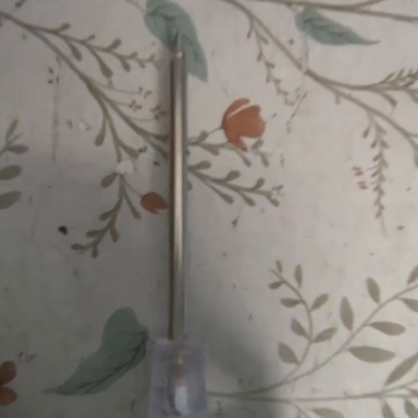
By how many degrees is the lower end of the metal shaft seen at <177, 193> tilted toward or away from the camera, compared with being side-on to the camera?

5° toward

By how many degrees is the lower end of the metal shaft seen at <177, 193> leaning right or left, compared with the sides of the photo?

0°

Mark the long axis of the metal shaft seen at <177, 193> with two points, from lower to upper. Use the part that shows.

<176, 339> and <178, 36>

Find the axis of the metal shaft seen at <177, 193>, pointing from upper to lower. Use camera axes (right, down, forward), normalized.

[-0.01, 1.00, -0.04]

